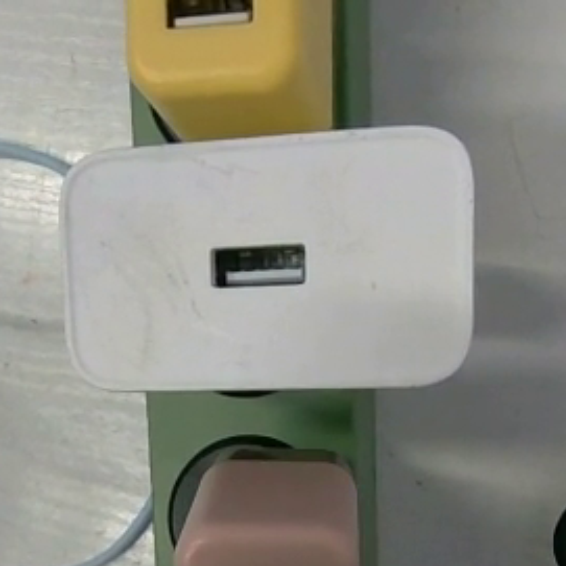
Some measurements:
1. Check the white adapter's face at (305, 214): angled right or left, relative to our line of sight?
Left.
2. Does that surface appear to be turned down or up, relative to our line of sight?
Up.
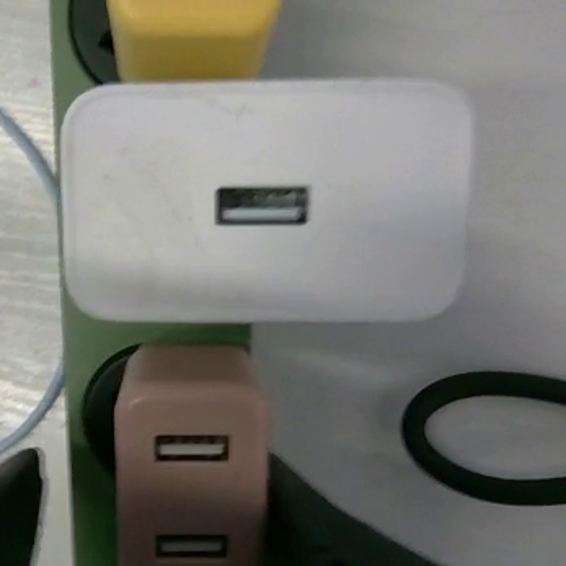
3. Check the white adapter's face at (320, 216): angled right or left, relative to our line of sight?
Right.
